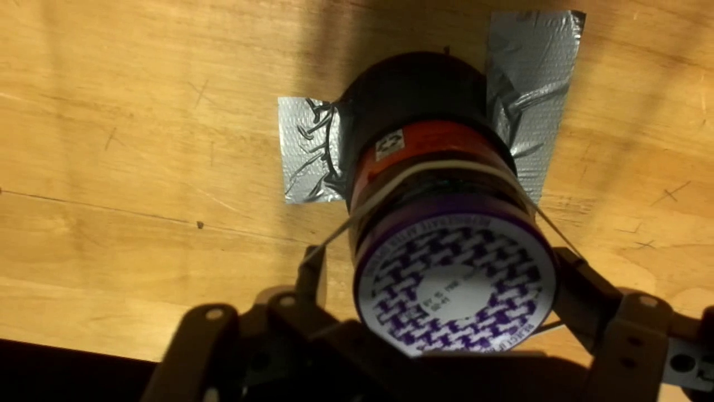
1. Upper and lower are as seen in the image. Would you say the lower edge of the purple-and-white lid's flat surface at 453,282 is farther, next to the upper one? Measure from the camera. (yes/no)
yes
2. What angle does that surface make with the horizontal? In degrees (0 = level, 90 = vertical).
3°
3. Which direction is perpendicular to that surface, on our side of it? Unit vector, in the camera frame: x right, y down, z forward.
(0.01, 0.46, -0.89)
